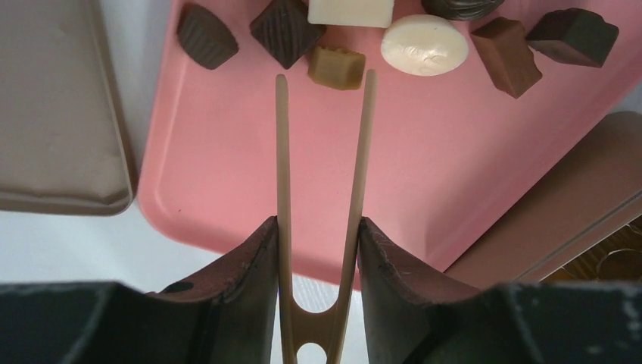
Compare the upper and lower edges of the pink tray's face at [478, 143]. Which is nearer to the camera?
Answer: upper
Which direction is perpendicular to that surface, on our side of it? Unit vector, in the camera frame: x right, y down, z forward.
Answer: [0.00, 0.59, -0.81]
